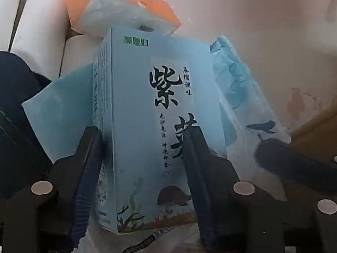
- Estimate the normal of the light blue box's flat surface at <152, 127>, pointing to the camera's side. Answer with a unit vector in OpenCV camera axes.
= x=0.51, y=-0.17, z=-0.84
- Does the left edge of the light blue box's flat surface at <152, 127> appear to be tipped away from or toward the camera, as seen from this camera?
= toward
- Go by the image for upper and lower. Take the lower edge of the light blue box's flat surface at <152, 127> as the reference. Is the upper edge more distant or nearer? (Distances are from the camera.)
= more distant
